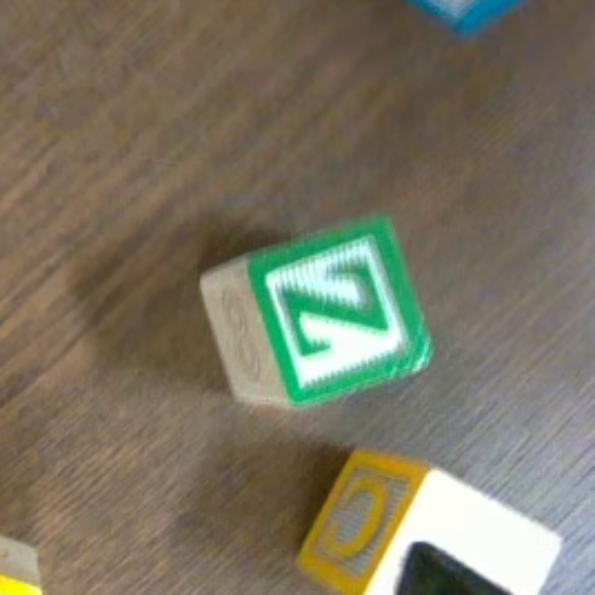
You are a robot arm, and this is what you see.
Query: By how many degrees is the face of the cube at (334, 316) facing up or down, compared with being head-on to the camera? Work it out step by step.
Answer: Normal (right, down, forward): x=0.38, y=-0.08, z=-0.92
Result: 3° up
